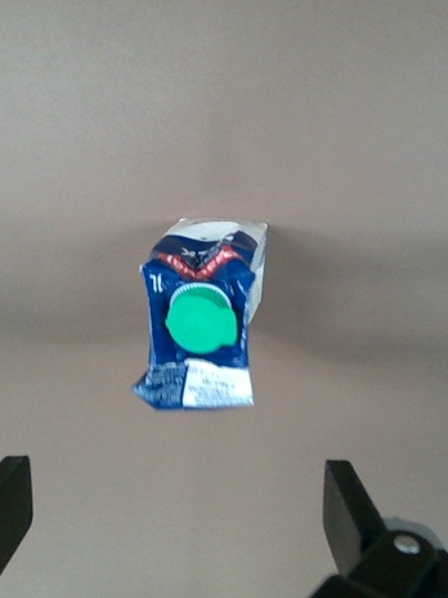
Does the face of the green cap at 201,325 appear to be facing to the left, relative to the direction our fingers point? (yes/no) yes
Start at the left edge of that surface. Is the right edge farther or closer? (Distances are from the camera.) closer
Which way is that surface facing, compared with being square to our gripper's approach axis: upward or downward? down
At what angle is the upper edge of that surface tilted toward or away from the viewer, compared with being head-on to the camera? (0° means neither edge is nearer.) toward by 20 deg
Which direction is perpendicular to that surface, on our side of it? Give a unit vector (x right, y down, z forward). x=-0.19, y=0.29, z=-0.94
